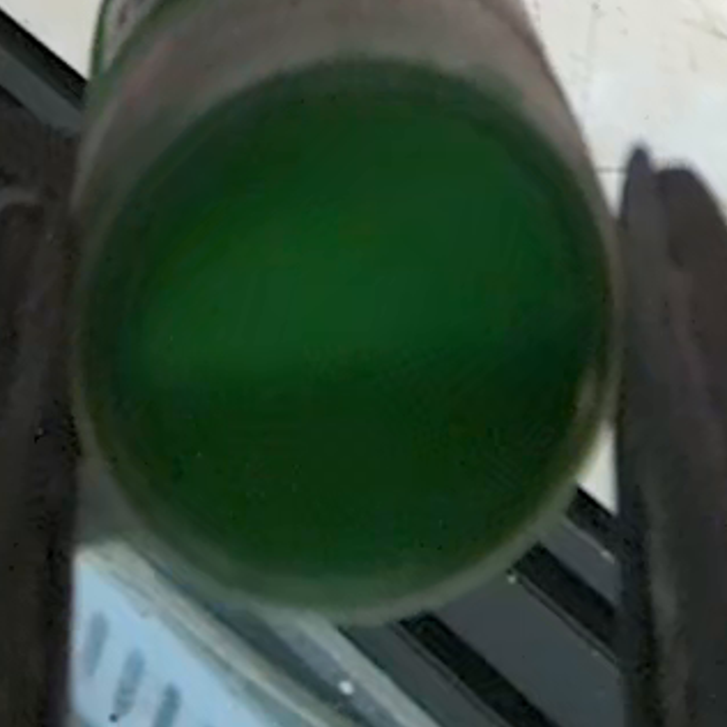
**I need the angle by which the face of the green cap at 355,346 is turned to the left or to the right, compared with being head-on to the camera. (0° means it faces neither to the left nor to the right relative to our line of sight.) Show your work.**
Normal (right, down, forward): [0.09, 0.60, -0.80]
Result: 6° to the right.

